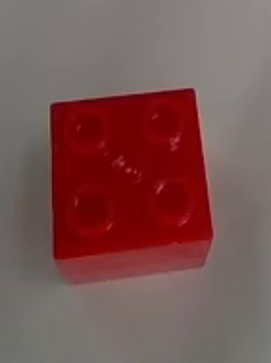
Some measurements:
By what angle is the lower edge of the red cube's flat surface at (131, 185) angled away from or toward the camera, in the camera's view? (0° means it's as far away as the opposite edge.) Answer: 11 deg toward the camera
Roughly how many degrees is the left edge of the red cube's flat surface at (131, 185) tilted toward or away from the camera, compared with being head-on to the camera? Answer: 3 deg away from the camera
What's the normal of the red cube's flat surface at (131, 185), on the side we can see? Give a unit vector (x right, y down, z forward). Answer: x=-0.05, y=-0.19, z=-0.98
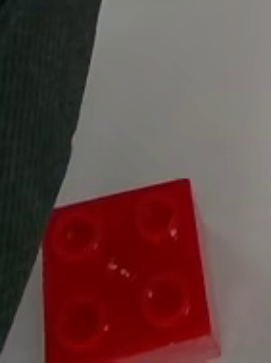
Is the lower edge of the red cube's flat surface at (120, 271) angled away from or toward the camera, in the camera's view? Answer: toward the camera
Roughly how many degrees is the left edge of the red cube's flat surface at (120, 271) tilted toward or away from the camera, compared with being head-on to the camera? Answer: 10 deg away from the camera
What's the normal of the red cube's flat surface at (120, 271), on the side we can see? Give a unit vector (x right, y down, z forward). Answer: x=-0.15, y=-0.31, z=-0.94
